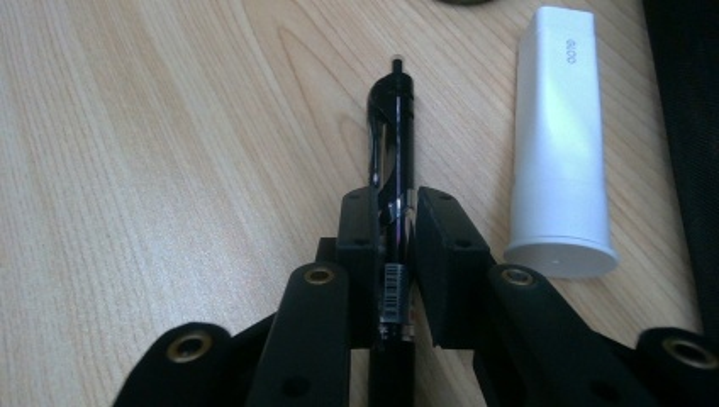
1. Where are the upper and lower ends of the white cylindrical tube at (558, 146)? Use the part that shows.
(558, 3) and (557, 277)
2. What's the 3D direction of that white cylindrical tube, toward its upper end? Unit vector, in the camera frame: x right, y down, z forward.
[0.22, -0.89, 0.41]
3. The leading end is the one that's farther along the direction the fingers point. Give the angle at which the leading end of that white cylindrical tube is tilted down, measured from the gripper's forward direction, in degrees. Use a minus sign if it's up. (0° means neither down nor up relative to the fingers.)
-47
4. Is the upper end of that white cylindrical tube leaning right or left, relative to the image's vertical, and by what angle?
0 degrees
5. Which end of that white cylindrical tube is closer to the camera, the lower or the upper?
lower
